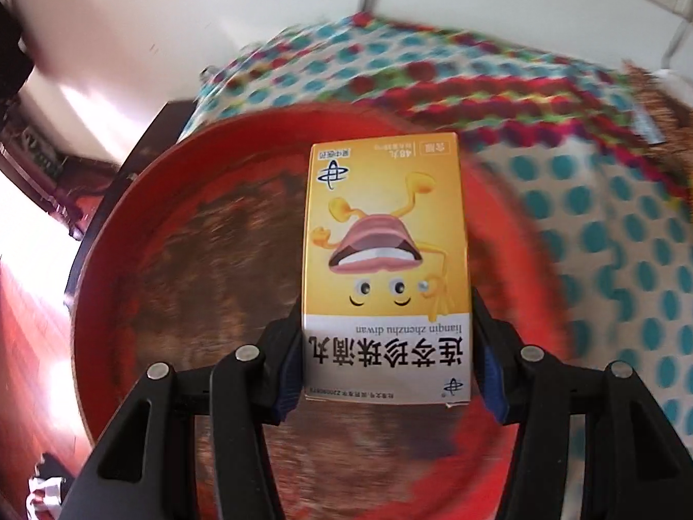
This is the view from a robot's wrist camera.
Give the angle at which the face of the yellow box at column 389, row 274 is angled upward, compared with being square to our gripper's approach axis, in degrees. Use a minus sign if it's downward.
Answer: 32
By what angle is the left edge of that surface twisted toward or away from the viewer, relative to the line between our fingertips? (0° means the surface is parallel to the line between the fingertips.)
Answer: Away by 8 degrees
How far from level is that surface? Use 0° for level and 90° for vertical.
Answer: 16 degrees
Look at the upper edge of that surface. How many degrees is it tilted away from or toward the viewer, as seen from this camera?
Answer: Away by 4 degrees
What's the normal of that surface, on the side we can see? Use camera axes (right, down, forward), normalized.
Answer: [-0.26, -0.12, -0.96]
